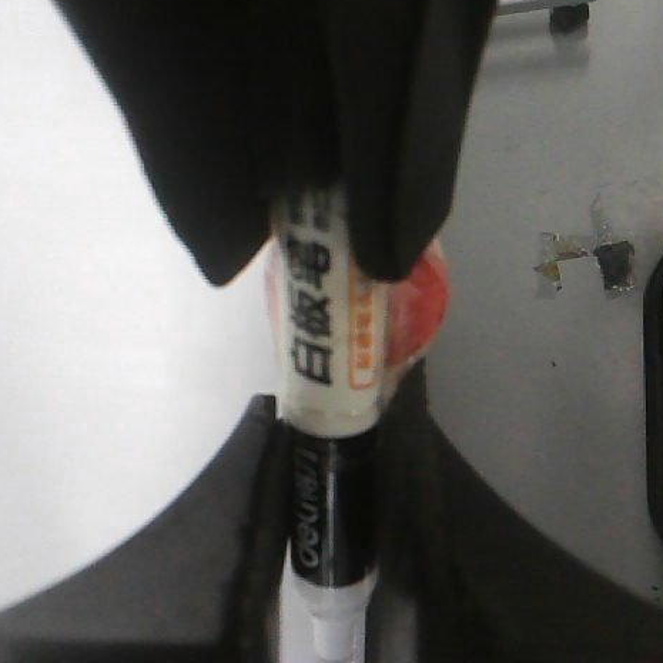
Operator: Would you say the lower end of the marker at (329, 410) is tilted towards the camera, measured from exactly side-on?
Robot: No.
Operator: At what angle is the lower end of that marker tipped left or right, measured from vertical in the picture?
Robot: Right by 1 deg.
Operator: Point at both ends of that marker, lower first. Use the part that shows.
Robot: (335, 662) and (323, 189)
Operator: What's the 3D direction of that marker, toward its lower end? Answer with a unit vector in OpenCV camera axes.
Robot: (0.02, 0.89, 0.46)
